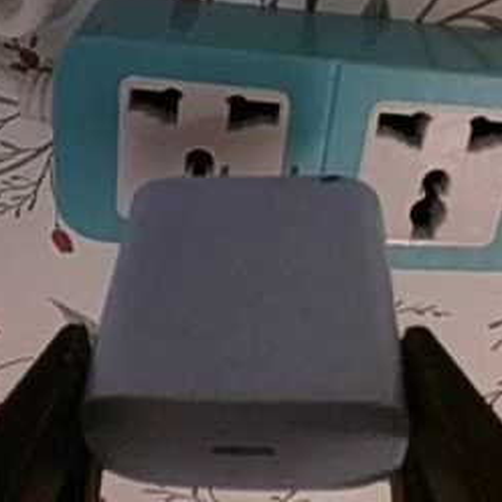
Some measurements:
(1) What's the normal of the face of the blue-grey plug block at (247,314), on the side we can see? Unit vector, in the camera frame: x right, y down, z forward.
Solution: (-0.04, -0.67, -0.75)
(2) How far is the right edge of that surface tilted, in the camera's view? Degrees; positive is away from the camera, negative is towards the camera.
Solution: -3
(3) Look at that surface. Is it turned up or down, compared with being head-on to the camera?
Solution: Up
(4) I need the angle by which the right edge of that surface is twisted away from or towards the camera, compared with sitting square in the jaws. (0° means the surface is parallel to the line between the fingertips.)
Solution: 3 degrees towards the camera
